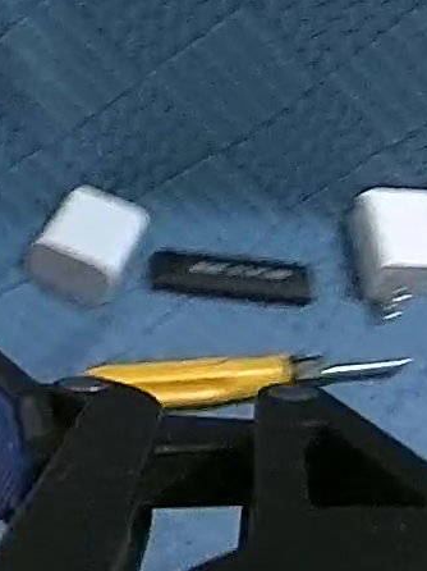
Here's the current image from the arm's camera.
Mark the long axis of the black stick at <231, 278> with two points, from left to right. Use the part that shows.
<147, 269> and <314, 287>
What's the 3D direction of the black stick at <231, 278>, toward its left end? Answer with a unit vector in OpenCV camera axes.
x=-0.97, y=-0.12, z=-0.19
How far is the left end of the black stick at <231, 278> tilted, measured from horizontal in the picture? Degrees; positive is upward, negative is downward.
6
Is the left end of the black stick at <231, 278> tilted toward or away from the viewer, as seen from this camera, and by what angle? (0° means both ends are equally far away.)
12° toward
